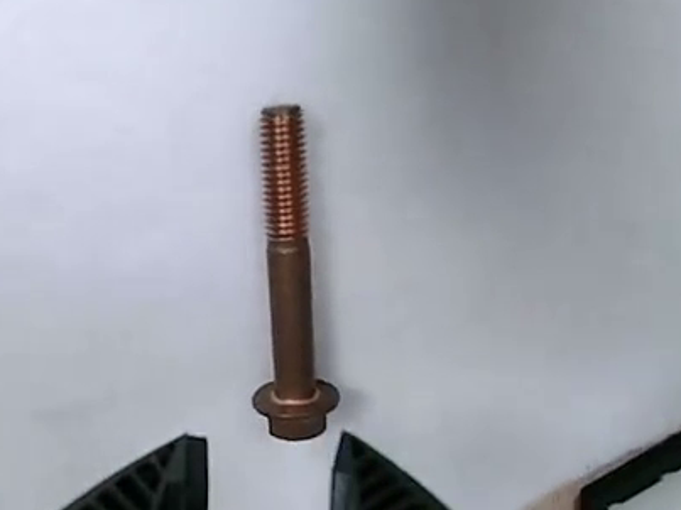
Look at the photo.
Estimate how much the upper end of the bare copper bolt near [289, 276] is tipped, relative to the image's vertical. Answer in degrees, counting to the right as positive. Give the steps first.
Ends: upper [281, 105]; lower [298, 440]
Result: -3

